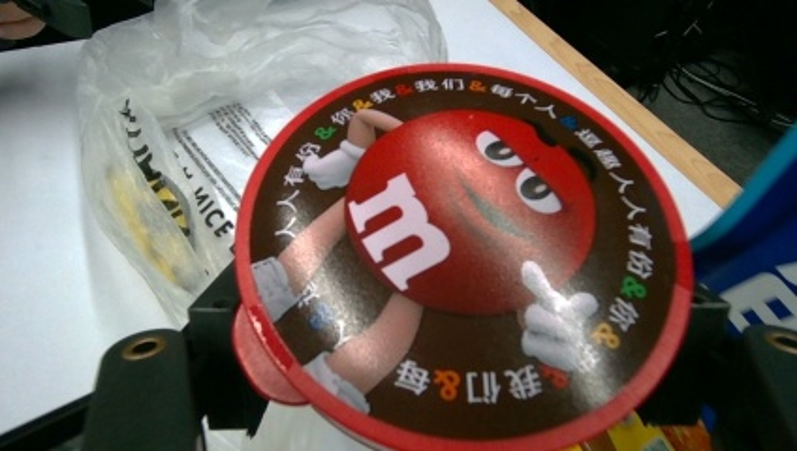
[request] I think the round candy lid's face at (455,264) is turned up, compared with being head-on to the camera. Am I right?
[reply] Yes
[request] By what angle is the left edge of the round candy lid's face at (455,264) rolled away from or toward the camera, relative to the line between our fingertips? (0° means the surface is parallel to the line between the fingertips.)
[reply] 0 degrees
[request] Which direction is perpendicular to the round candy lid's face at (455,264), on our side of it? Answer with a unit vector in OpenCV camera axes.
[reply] x=0.01, y=-0.49, z=-0.87
